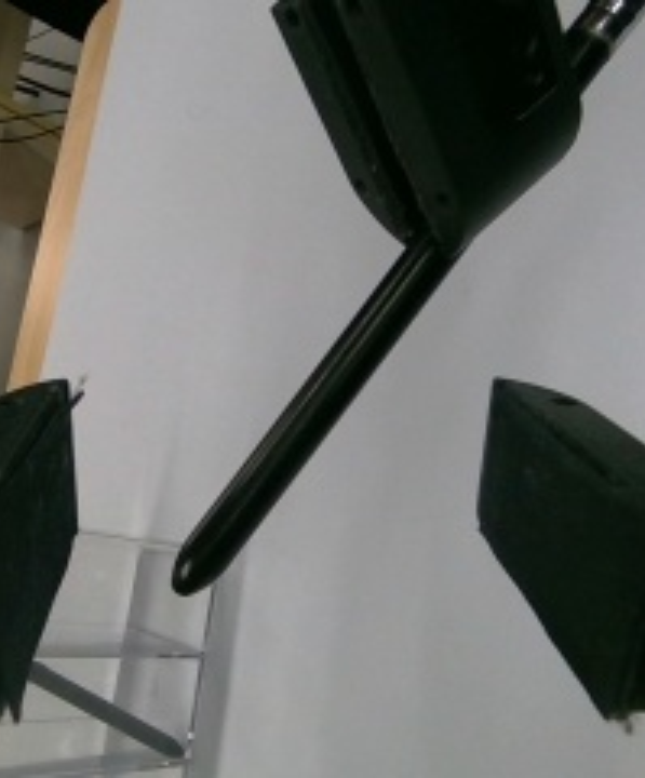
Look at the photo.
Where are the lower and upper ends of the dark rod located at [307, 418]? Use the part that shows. [180, 590] and [438, 240]
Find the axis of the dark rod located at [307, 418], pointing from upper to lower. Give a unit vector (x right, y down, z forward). [-0.59, 0.81, -0.08]
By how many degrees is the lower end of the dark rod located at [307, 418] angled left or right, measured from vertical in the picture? Left by 36°.
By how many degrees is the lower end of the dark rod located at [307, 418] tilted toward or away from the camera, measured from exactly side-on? Toward the camera by 2°.
